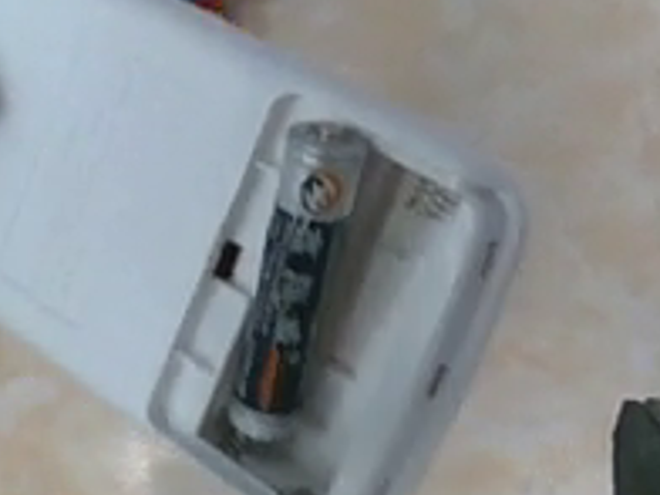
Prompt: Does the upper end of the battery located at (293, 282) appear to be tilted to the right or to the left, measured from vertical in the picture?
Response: right

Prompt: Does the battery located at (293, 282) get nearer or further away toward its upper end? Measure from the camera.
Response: nearer

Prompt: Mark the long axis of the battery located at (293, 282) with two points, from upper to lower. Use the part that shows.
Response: (332, 121) and (253, 445)

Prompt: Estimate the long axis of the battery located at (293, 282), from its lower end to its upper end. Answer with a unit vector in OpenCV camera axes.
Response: x=0.23, y=-0.95, z=-0.22

